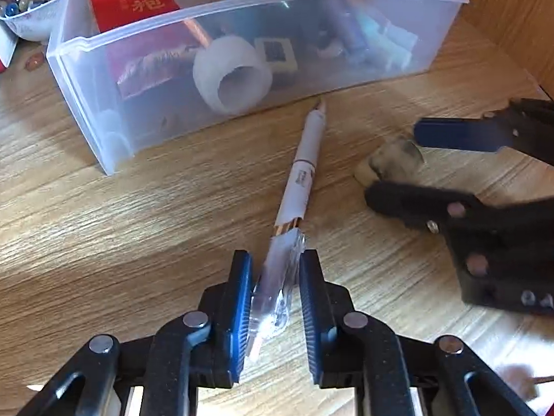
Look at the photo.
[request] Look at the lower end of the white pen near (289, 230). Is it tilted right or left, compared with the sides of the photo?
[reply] Left
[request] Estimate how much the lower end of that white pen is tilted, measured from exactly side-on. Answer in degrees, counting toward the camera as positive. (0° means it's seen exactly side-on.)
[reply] 30
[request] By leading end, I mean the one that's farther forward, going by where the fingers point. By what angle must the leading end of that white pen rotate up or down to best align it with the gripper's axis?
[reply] Turn it 41 deg down
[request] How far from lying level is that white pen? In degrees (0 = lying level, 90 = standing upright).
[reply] 1 deg
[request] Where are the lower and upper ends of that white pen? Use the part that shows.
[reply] (255, 360) and (320, 98)
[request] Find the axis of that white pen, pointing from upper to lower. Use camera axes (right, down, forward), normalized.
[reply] x=-0.23, y=0.85, z=-0.47
